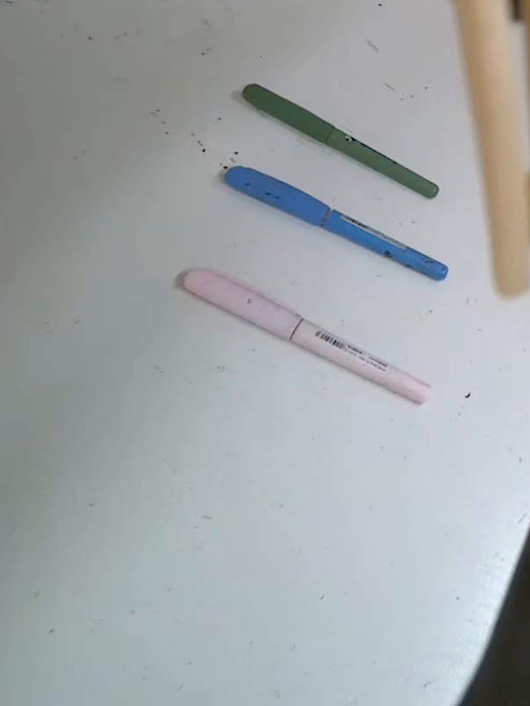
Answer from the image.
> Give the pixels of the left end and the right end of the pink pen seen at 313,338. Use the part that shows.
184,271 and 427,397
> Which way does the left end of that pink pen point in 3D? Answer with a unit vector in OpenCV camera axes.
x=-0.85, y=-0.50, z=0.18
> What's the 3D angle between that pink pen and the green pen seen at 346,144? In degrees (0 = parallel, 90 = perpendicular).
6°.
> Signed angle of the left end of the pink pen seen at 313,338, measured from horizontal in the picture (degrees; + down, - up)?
-27
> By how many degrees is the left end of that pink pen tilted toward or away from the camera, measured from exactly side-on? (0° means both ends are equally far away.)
8° away.
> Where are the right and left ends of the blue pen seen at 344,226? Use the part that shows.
446,276 and 227,169
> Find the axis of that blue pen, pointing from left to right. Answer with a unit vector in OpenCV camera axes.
x=0.90, y=0.44, z=-0.08
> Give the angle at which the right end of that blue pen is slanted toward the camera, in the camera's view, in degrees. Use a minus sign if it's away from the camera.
4
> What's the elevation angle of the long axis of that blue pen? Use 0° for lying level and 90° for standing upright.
2°.
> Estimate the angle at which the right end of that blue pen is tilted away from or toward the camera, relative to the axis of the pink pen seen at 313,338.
6° away.
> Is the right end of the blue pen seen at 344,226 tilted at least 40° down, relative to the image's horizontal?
No.
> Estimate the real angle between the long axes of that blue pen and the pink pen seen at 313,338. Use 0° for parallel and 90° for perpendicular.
7°.
